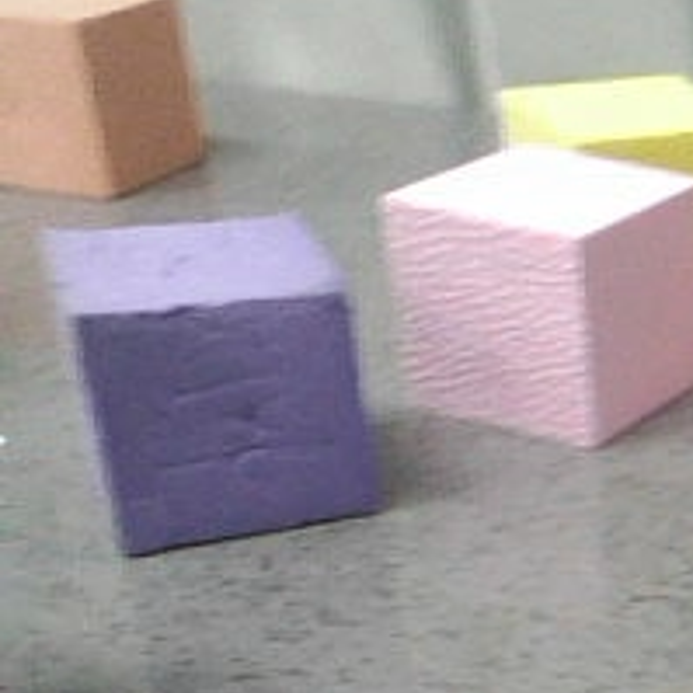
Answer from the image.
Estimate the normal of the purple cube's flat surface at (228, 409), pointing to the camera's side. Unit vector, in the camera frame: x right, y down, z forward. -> (0.21, 0.32, -0.92)
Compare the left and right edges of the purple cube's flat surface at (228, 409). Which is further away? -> The right edge
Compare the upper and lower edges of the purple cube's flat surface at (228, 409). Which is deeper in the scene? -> The lower edge
